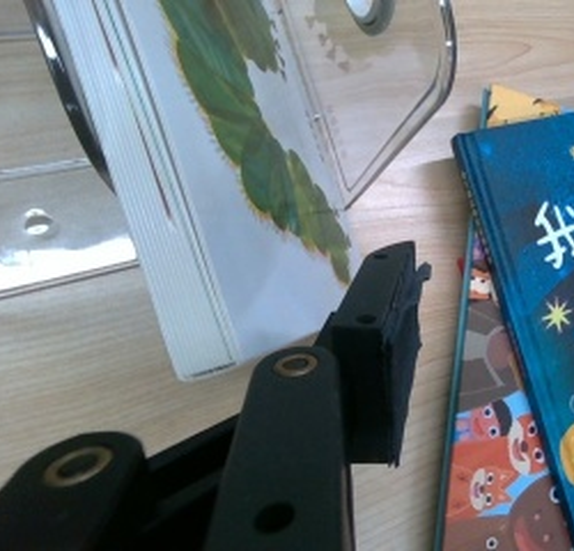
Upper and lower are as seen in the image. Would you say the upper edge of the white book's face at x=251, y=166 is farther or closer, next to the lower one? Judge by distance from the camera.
Farther
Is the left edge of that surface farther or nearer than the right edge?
Nearer
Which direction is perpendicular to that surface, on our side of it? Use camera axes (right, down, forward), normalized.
(0.87, -0.31, -0.39)
